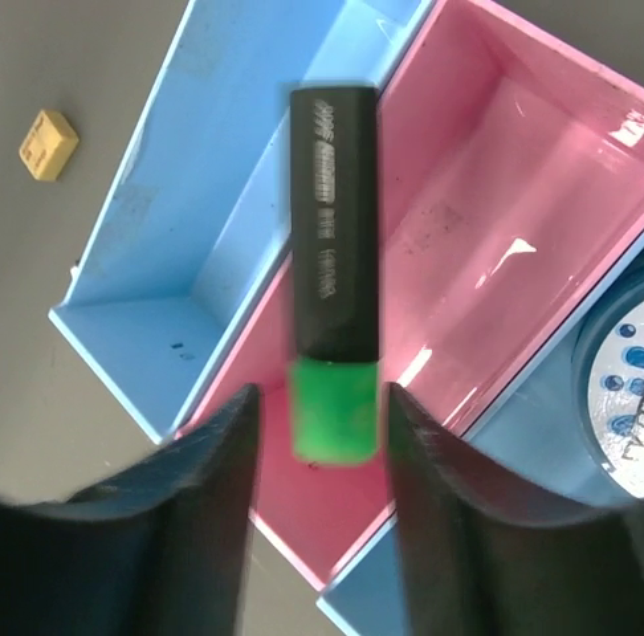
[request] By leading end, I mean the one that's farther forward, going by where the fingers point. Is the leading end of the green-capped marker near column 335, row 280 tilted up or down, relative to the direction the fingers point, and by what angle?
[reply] up by 50°
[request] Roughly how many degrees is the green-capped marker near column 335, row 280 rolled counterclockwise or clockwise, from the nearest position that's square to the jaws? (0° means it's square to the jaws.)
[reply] 0°
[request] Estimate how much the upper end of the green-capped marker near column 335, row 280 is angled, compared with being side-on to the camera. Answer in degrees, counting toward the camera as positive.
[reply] 6
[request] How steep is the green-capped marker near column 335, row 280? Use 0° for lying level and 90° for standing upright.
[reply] 0°
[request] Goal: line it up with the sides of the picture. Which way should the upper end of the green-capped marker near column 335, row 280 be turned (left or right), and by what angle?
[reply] 0°
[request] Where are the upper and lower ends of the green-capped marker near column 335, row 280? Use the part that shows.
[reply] column 336, row 86 and column 335, row 464
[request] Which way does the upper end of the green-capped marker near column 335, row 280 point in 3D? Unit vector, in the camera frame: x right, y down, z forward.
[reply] x=0.00, y=-0.99, z=-0.17
